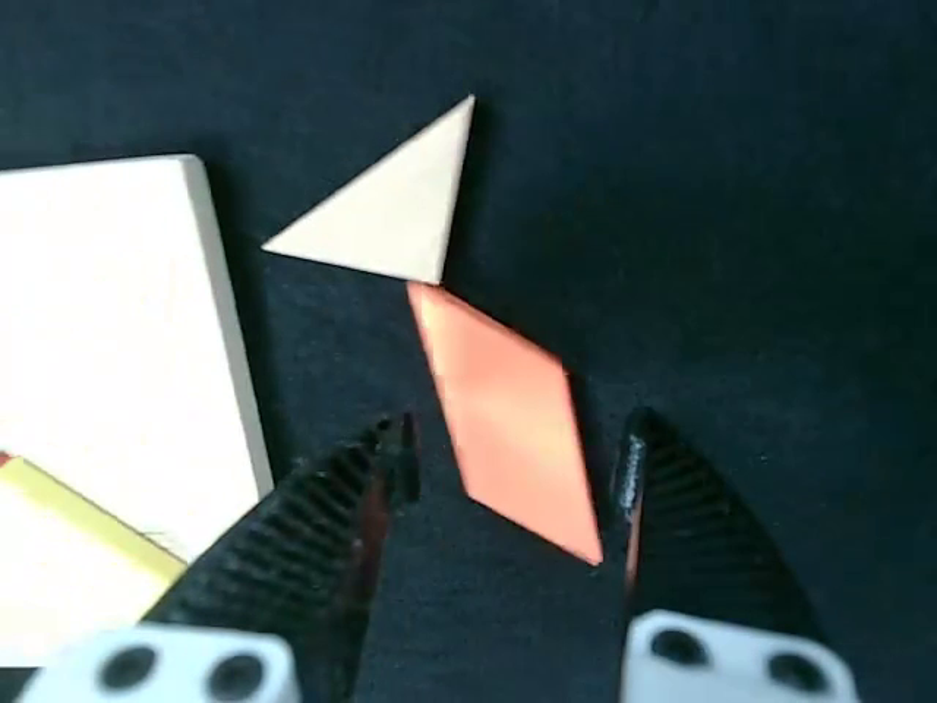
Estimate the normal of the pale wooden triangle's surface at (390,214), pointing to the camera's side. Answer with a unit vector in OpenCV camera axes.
(-0.10, 0.35, -0.93)
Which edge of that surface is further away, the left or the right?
Left.
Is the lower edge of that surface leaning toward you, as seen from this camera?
No.
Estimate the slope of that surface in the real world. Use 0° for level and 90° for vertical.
3 degrees.
